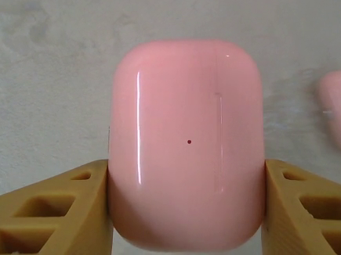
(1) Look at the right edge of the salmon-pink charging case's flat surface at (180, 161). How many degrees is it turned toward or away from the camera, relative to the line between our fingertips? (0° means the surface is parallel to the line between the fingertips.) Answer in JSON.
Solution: {"direction": "away", "degrees": 1}
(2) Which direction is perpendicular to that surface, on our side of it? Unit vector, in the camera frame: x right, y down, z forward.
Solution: x=-0.04, y=-0.05, z=-1.00
